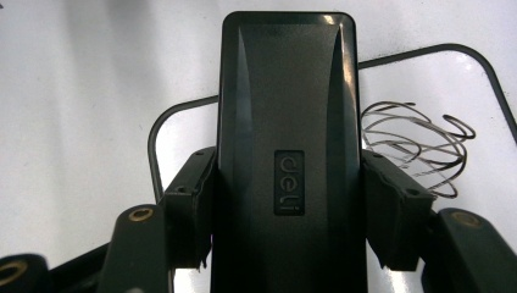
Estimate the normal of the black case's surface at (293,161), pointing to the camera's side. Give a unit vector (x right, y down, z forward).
[-0.03, -0.16, -0.99]

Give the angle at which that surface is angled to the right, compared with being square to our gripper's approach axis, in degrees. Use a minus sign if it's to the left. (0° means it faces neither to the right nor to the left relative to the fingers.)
-2

